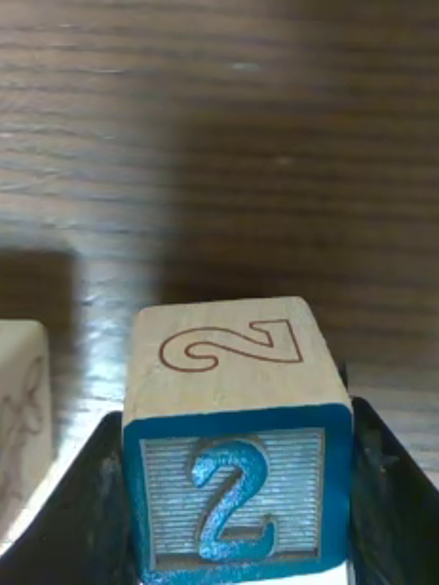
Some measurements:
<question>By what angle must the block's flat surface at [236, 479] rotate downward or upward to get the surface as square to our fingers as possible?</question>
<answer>turn it 5° downward</answer>
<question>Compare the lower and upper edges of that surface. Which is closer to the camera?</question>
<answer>the upper edge</answer>
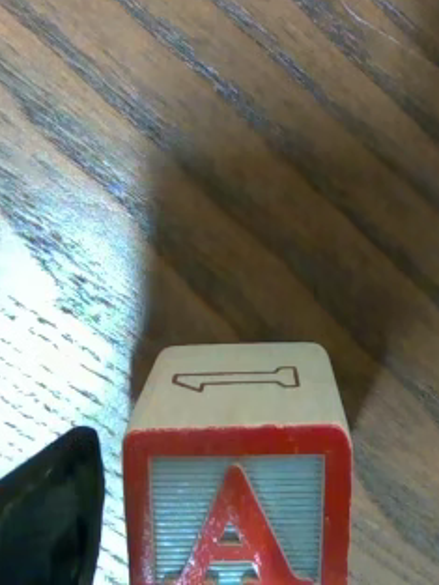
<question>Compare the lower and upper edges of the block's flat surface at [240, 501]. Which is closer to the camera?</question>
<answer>the upper edge</answer>
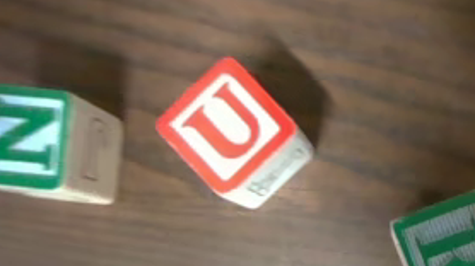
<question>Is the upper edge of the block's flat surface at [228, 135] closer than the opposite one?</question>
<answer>no</answer>
